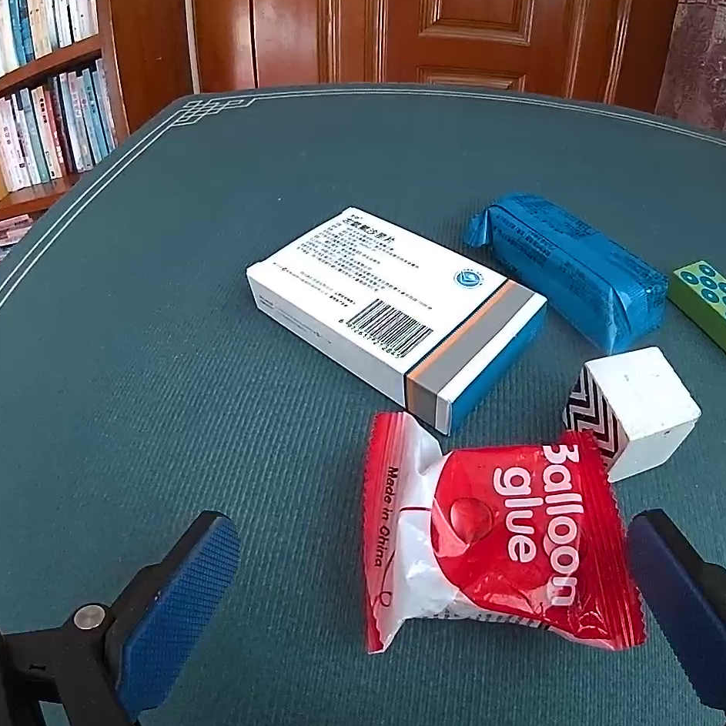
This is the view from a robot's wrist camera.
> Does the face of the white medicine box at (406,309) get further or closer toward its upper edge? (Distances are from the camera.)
further
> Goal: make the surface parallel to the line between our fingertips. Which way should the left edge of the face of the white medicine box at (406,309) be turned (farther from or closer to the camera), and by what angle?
turn it 2° farther from the camera
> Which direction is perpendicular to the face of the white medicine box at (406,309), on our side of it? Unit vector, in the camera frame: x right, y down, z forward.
x=-0.06, y=-0.65, z=-0.76
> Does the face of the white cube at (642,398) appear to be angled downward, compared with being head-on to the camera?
no
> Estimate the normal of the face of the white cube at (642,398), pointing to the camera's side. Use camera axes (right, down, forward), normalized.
x=-0.08, y=-0.63, z=-0.77
